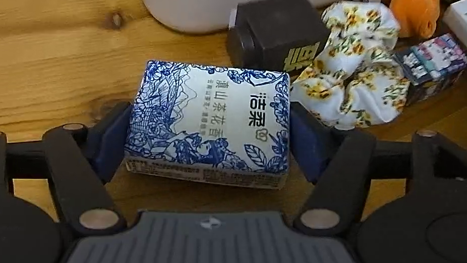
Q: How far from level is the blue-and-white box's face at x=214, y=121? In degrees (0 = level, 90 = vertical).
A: 9 deg.
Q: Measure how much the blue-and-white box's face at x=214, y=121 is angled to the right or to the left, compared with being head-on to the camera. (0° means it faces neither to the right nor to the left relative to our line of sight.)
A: 1 deg right.
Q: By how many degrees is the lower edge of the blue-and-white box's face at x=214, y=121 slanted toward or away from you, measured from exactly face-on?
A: 20 deg toward.
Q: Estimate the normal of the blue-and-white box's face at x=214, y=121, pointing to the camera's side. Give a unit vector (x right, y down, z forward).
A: (0.05, -0.32, -0.94)
